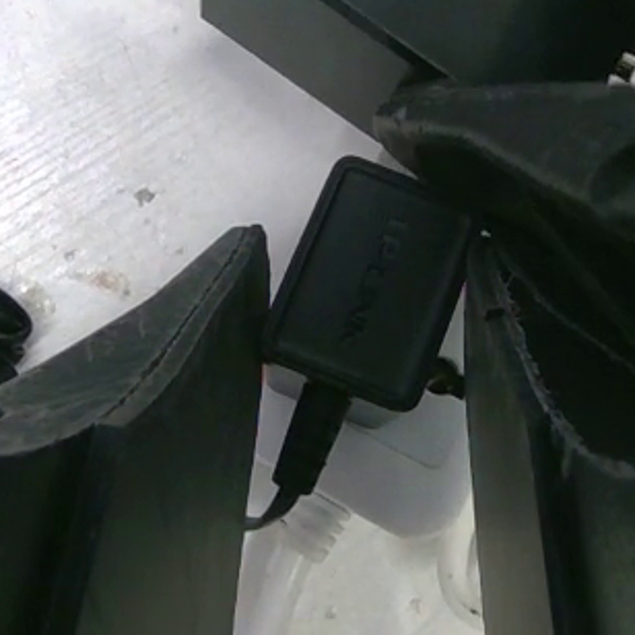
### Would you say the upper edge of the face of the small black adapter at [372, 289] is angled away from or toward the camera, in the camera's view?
Away.

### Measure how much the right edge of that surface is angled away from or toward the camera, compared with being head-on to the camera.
Away by 8°.

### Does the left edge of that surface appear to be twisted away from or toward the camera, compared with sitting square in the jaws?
Toward.

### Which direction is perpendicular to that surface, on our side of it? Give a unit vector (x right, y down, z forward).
(0.07, -0.12, -0.99)

